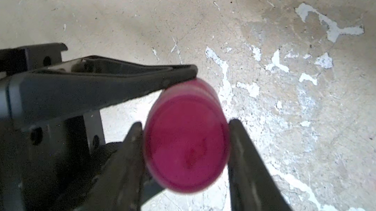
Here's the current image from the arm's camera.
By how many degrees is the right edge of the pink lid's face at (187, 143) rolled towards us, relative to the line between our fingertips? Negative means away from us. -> 2
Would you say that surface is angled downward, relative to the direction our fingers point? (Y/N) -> N
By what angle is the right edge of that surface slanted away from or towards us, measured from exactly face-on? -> Towards us by 1°.
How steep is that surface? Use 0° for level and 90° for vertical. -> 14°.
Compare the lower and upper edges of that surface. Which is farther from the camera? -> The lower edge.
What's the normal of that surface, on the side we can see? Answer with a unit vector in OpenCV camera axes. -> (-0.02, 0.14, -0.99)
